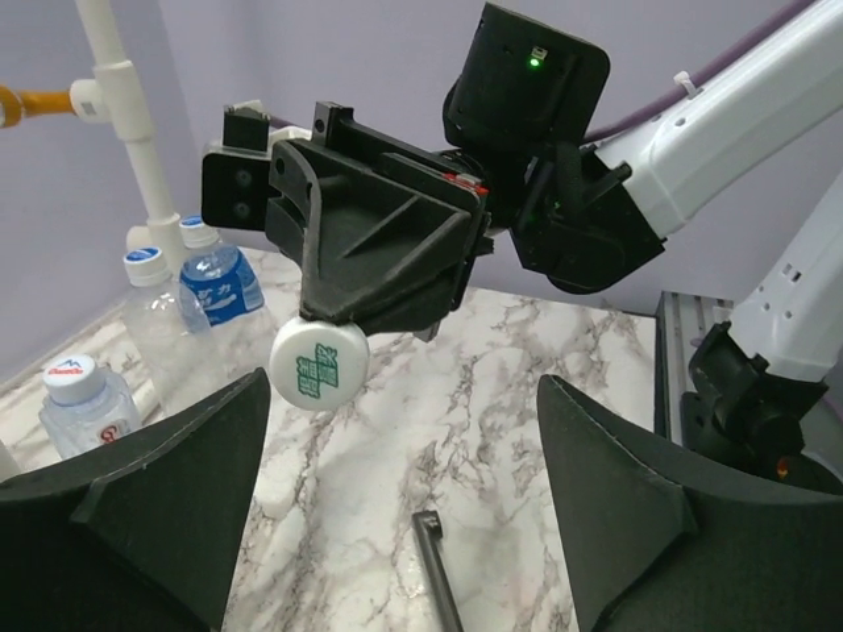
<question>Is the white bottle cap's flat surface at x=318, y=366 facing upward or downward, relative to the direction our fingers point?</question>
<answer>Up</answer>
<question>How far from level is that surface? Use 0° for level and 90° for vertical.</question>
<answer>72 degrees</answer>
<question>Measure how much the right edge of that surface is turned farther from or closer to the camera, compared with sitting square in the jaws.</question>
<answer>4 degrees closer</answer>
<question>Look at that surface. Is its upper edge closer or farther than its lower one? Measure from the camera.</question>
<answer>Closer</answer>
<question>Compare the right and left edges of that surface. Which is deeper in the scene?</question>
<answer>Left</answer>
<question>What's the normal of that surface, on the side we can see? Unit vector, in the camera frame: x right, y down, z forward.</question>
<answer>x=-0.07, y=0.30, z=-0.95</answer>
